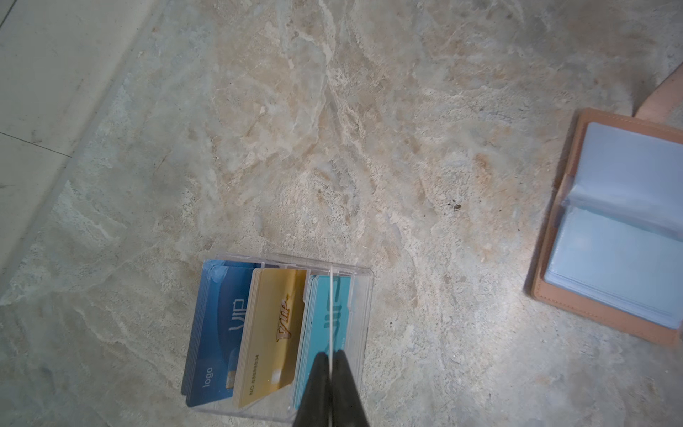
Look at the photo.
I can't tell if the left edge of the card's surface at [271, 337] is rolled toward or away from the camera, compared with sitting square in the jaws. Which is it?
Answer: Toward.
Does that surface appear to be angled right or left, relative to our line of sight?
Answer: Right.
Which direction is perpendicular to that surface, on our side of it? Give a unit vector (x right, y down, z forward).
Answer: x=0.71, y=0.00, z=-0.71
